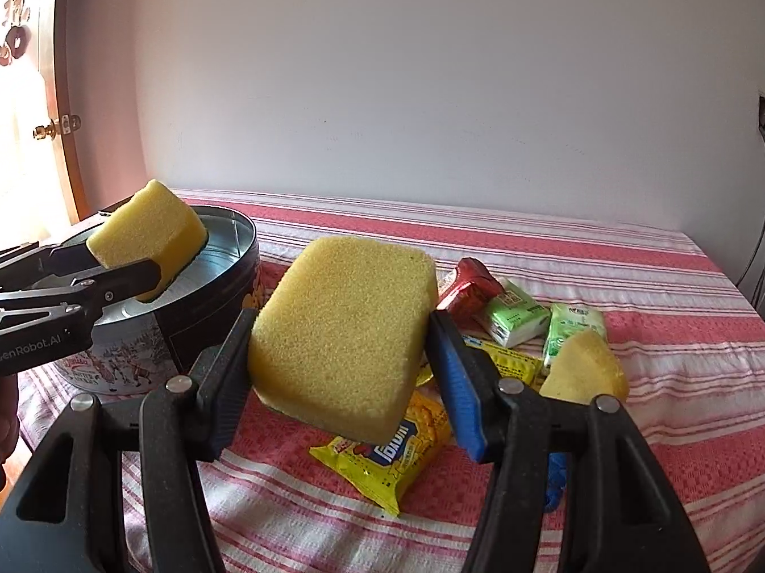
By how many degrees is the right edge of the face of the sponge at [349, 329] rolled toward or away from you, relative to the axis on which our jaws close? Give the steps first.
Normal (right, down, forward): (0.09, -0.60, -0.79)
Line between the fingertips: (0.99, -0.01, 0.12)
Result: 0°.
